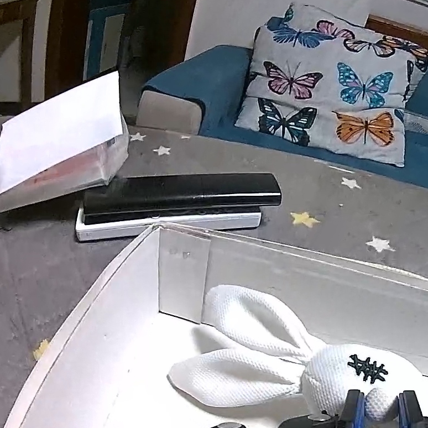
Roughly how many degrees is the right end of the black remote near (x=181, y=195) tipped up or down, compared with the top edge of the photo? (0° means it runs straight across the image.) up by 5°
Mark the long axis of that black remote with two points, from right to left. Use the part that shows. (x=281, y=189) and (x=82, y=206)
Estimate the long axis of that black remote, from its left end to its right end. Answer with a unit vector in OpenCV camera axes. (0.98, -0.06, 0.16)
